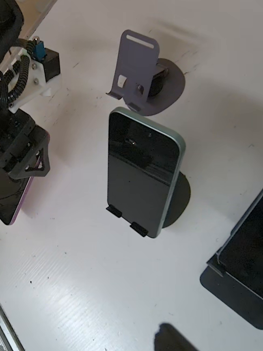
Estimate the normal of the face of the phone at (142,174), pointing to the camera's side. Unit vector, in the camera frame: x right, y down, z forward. (-0.59, 0.59, -0.55)
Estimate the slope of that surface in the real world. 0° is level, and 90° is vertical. 62 deg
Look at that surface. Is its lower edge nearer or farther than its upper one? farther
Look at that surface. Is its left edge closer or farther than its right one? farther
